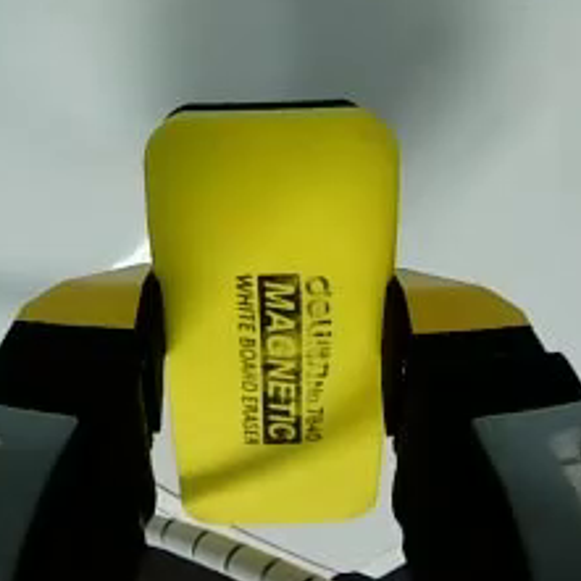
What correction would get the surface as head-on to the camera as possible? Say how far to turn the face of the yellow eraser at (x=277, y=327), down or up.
turn it 26° up
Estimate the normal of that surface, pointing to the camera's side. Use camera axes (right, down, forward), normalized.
(0.02, 0.37, -0.93)
